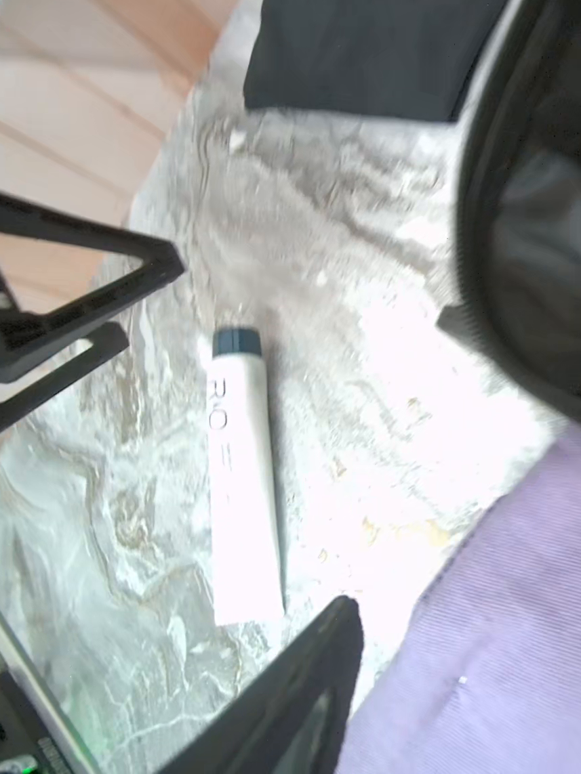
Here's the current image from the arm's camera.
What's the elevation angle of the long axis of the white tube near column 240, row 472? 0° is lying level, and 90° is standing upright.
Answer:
10 deg.
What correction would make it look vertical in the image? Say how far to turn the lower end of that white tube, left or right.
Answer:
Turn it left by 3 deg.
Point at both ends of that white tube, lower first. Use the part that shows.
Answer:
column 248, row 627 and column 233, row 328
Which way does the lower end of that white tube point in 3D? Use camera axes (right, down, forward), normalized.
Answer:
[0.07, 0.99, -0.11]
